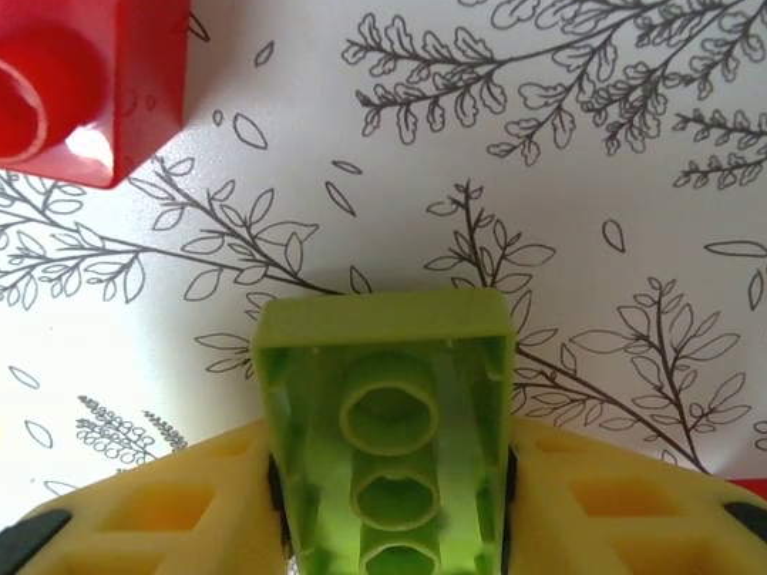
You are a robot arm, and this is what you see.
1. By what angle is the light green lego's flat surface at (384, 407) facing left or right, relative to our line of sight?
Left by 1 degree.
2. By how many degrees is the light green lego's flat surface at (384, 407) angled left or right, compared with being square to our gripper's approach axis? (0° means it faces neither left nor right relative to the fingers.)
Left by 1 degree.
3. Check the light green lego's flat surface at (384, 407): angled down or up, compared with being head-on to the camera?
Down.
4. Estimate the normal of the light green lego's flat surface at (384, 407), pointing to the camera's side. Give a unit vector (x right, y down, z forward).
x=-0.02, y=0.49, z=-0.87
